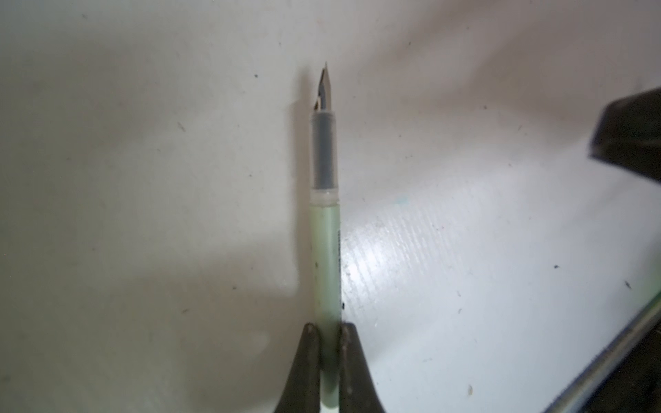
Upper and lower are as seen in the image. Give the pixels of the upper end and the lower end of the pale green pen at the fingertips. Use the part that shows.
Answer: column 320, row 64 and column 331, row 407
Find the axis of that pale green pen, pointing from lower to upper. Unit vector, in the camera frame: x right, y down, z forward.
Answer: x=-0.03, y=-1.00, z=0.00
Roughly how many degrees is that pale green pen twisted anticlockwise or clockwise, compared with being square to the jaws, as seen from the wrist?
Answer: anticlockwise by 2°
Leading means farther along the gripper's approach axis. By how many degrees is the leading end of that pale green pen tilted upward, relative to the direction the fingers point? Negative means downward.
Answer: 63
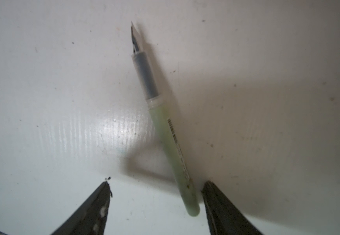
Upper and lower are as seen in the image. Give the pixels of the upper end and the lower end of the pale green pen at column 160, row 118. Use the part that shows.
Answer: column 128, row 25 and column 196, row 216
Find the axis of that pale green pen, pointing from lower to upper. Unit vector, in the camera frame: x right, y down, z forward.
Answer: x=-0.33, y=-0.92, z=-0.22
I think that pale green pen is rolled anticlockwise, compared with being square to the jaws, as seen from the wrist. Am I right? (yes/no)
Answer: yes
